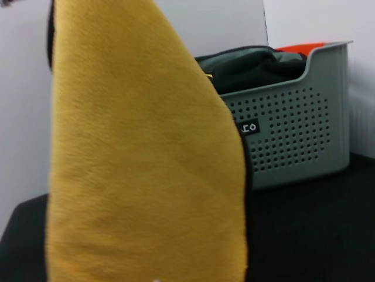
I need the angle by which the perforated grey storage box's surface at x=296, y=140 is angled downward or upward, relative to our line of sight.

Down by 20°.

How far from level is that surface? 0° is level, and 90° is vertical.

84°.

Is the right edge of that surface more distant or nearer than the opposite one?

More distant.

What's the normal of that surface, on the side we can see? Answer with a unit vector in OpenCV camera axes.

x=0.16, y=0.30, z=-0.94

